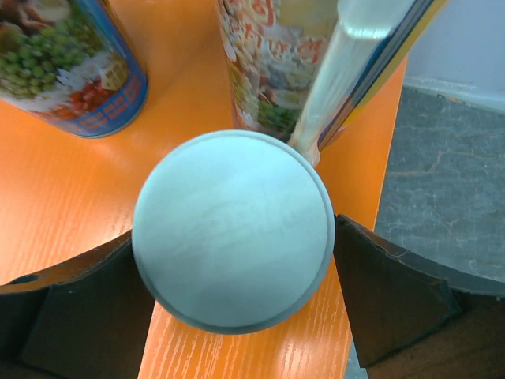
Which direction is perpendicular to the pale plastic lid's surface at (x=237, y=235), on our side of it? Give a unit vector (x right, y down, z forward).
(0.03, -0.15, -0.99)
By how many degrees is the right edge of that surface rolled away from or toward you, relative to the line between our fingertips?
Away from me by 1 deg
